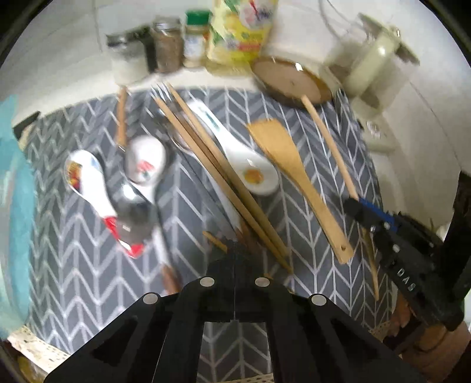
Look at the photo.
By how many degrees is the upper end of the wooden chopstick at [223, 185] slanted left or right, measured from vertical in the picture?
Left by 38 degrees
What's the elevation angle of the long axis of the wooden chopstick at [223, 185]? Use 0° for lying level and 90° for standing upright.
7 degrees
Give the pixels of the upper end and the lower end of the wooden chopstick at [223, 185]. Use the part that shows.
[156, 98] and [291, 273]
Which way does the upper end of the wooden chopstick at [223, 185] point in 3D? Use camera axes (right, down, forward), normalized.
(-0.61, -0.79, 0.05)
